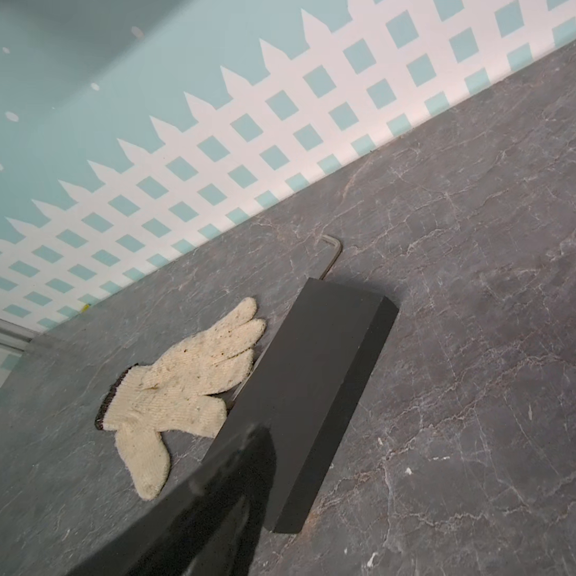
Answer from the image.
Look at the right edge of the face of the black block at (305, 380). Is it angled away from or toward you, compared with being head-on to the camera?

Toward me

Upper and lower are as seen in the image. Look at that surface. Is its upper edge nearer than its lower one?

Nope

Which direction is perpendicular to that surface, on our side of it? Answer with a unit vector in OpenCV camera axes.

[-0.69, -0.50, -0.53]

